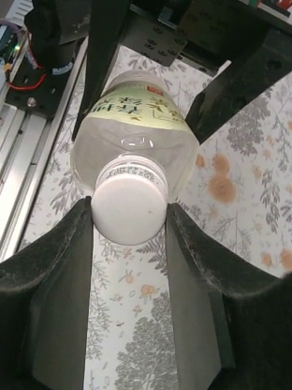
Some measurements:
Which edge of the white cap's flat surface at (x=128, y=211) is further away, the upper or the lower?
The lower edge.
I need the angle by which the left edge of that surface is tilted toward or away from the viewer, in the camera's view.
3 degrees away from the viewer.
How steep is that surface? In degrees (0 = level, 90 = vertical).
46 degrees.
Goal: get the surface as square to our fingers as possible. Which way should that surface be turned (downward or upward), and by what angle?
Turn it 34 degrees downward.
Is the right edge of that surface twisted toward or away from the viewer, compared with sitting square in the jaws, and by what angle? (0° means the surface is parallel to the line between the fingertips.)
2 degrees toward the viewer.
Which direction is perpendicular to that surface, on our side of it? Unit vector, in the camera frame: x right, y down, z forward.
(-0.01, 0.36, -0.93)
